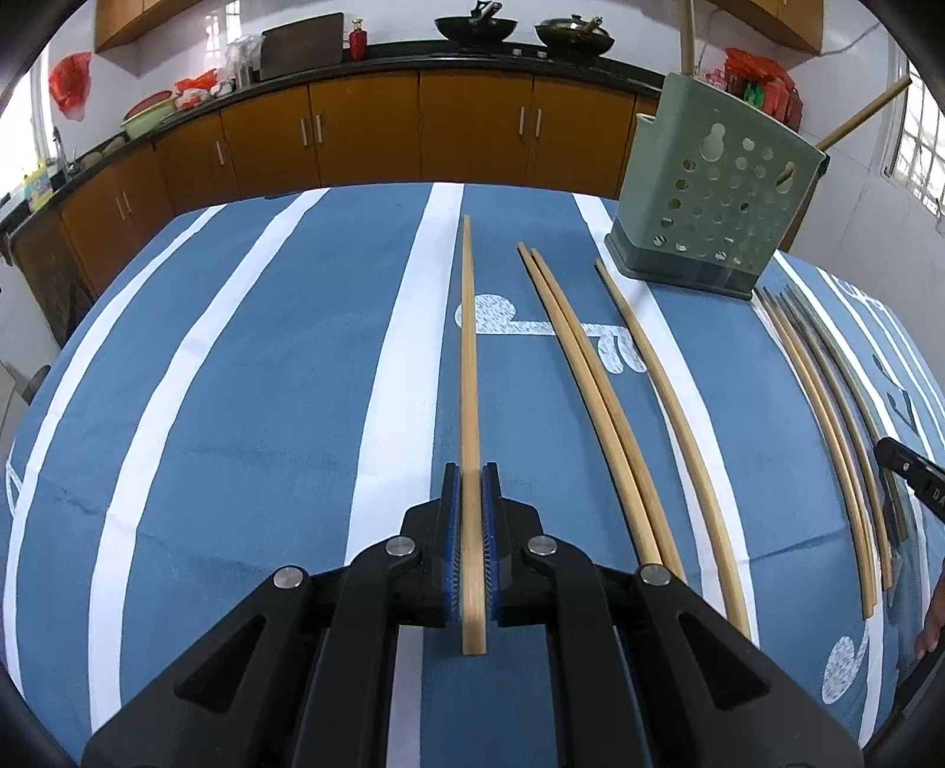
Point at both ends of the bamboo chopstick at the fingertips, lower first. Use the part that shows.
<476, 654> and <466, 215>
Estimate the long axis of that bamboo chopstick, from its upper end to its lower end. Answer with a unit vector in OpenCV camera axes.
(0.02, 0.77, -0.64)
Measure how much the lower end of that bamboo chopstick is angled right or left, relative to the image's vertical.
1 degree right
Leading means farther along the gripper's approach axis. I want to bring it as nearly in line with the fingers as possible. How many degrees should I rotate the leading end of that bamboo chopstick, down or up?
turn it 35 degrees down
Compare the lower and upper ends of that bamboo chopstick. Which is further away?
the upper end
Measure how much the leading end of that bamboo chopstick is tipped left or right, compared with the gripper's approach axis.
1 degree left
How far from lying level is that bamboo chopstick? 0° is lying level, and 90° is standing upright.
2 degrees
